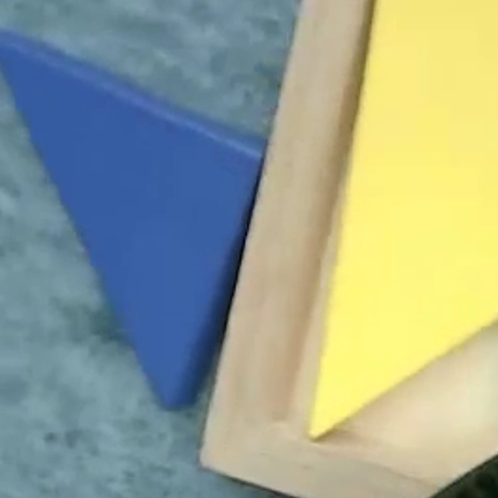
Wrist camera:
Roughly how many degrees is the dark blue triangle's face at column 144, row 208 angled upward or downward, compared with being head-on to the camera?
6° downward
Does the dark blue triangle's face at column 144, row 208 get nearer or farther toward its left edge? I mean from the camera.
farther
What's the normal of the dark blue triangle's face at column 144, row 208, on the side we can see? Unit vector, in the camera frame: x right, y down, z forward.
[-0.44, 0.12, -0.89]
